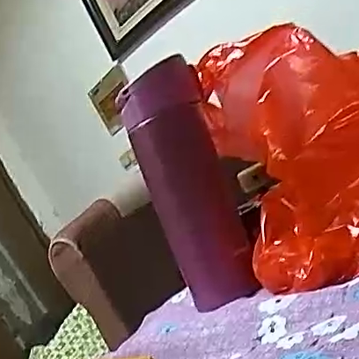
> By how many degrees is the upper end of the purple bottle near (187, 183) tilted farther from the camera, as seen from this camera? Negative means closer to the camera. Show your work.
Ends: upper (146, 66); lower (235, 301)
Axis, lower to upper (right, down, forward): x=-0.39, y=-0.92, z=0.06
Result: 3
